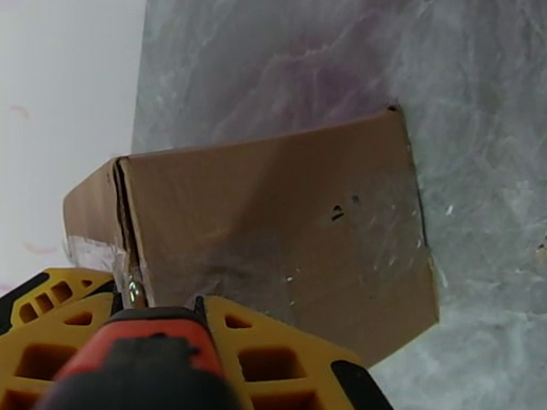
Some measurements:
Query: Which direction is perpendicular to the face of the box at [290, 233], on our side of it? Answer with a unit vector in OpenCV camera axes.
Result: x=0.56, y=-0.04, z=-0.82
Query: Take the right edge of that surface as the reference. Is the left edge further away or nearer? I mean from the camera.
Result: nearer
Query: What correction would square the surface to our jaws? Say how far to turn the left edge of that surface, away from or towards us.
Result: turn it away from us by 20 degrees
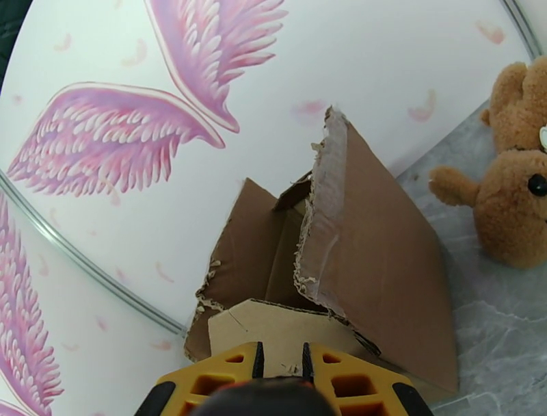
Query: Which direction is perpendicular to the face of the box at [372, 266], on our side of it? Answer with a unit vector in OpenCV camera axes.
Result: x=0.65, y=-0.43, z=-0.63
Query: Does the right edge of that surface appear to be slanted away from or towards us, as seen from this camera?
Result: away
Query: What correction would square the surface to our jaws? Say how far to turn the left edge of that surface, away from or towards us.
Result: turn it away from us by 42 degrees
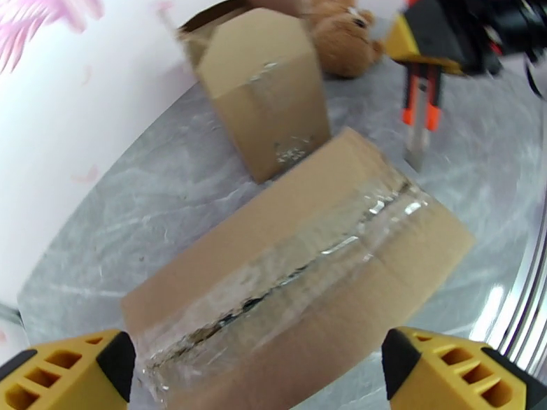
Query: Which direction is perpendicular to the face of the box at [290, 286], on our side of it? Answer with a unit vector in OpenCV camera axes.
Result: x=-0.25, y=-0.48, z=-0.84
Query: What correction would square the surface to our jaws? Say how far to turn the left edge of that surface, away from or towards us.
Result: turn it towards us by 17 degrees
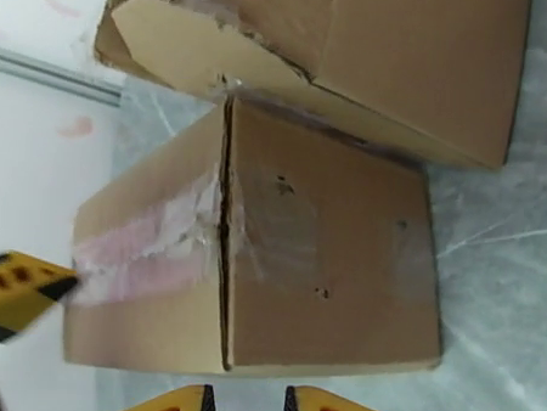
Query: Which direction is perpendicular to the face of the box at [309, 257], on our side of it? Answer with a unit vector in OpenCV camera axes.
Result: x=0.64, y=-0.22, z=-0.74
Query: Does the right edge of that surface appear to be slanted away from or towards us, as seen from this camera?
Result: away
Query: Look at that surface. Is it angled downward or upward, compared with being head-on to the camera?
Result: up
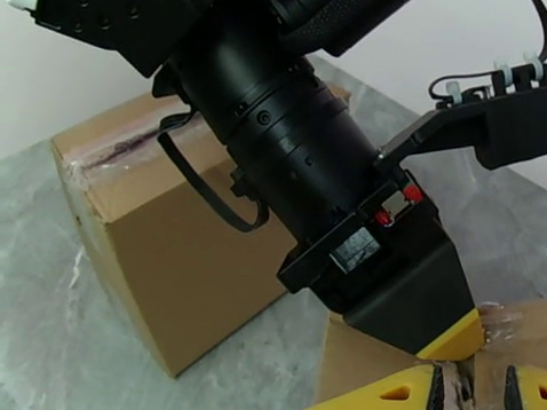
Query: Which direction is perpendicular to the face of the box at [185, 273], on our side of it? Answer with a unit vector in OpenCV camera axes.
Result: x=0.68, y=0.41, z=-0.61
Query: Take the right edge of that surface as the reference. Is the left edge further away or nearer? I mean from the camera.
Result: nearer
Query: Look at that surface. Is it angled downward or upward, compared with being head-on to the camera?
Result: down
